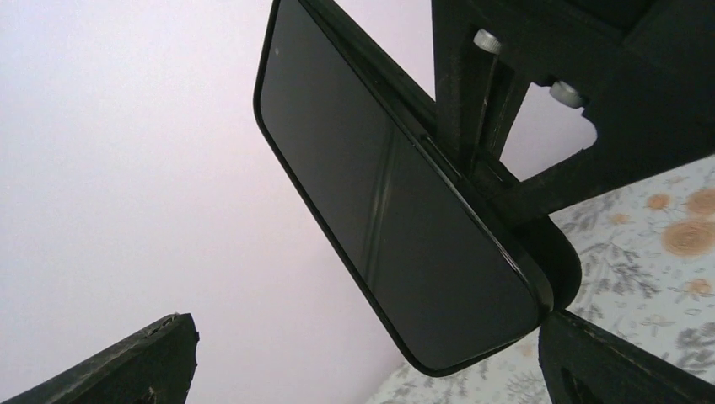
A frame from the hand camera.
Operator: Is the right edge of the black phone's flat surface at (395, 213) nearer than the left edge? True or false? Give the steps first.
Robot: Normal (right, down, forward): (-0.77, 0.29, -0.57)
Result: true
